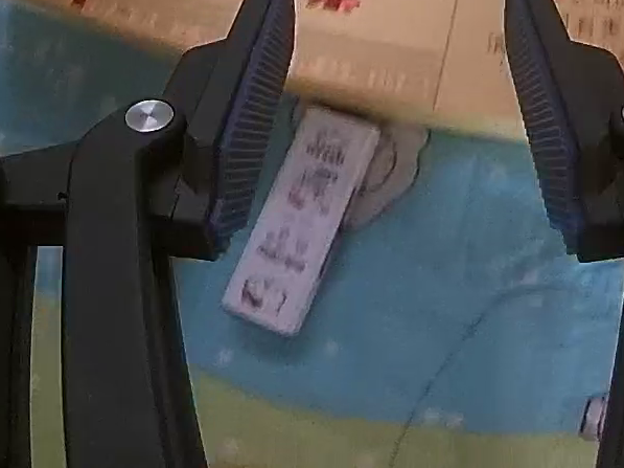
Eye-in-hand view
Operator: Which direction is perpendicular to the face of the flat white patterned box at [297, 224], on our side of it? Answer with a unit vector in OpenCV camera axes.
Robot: (-0.22, -0.08, -0.97)
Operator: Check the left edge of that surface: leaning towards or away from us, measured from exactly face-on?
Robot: Away
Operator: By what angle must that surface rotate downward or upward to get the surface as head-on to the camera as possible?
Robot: Turn it 5° down
